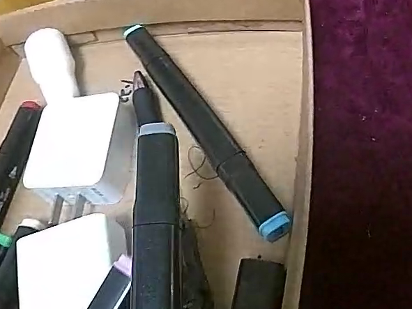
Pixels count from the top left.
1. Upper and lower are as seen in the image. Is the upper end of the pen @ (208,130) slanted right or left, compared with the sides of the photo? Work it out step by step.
Ends: upper (129,27); lower (281,237)
Result: Left
